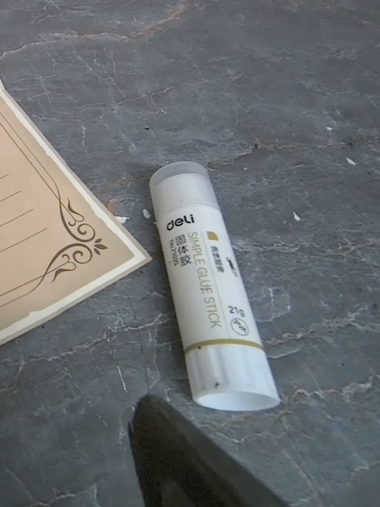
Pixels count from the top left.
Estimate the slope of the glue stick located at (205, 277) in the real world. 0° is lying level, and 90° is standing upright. 1 degree.
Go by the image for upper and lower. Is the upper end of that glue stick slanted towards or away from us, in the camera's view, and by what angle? Away from us by 28 degrees.
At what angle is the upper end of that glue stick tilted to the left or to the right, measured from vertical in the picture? To the left by 13 degrees.
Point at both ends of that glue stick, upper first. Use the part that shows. (178, 162) and (237, 410)
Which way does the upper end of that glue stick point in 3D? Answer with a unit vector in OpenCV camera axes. [-0.15, -0.86, 0.49]
